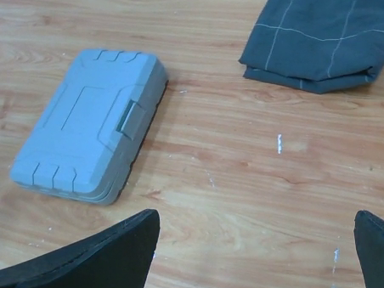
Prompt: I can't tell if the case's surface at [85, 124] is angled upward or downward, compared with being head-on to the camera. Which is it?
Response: Up.

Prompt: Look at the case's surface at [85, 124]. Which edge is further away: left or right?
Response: Left.

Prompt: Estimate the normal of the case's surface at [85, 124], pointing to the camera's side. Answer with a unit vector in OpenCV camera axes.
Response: x=-0.31, y=-0.50, z=-0.81

